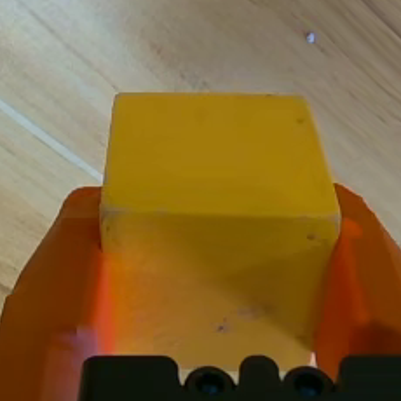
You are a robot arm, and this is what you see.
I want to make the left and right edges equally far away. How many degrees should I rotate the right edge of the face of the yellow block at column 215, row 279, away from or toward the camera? turn it toward the camera by 1°
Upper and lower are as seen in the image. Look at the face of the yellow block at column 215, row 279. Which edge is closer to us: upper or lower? the upper edge
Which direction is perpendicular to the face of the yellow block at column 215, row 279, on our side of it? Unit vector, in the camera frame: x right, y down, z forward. x=-0.01, y=0.64, z=-0.77
